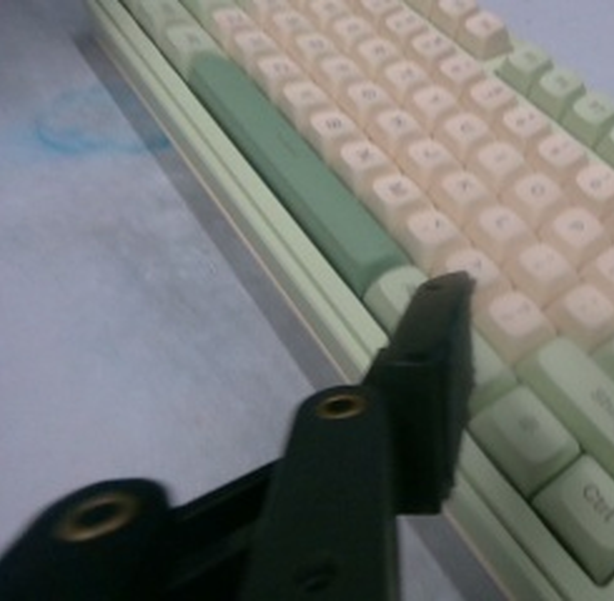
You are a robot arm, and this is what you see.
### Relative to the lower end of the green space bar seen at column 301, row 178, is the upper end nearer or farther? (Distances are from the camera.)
Farther.

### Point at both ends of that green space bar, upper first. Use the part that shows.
column 199, row 59 and column 385, row 278

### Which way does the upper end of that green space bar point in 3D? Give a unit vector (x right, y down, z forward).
(-0.46, -0.66, 0.59)

